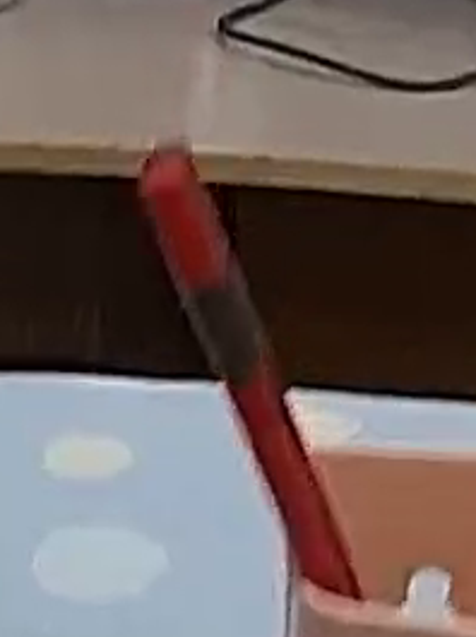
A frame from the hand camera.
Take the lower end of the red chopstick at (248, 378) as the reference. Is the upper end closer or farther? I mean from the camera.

closer

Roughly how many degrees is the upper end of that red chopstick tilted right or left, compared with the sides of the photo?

left by 23 deg

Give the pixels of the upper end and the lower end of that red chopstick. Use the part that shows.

(151, 151) and (346, 605)

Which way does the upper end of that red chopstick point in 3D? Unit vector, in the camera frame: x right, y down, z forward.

[-0.35, -0.84, -0.42]

